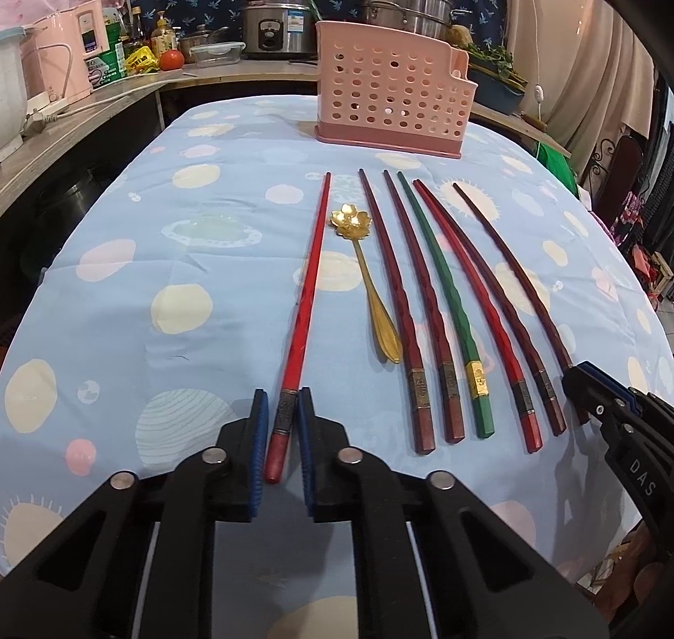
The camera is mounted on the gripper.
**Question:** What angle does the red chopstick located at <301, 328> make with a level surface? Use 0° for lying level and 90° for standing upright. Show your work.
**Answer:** Ends: upper <328, 172>; lower <270, 483>
Axis, lower to upper (right, down, forward): x=0.08, y=-0.80, z=0.60
Up: x=0.13, y=-0.58, z=-0.81
Result: 0 deg

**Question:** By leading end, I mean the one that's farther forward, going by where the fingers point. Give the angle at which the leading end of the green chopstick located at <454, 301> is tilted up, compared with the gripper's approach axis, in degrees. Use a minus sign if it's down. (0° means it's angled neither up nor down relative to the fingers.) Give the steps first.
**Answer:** Ends: upper <398, 172>; lower <487, 437>
Axis, lower to upper (right, down, forward): x=-0.04, y=-0.81, z=0.58
Fingers: x=-0.18, y=-0.27, z=0.95
Result: 39

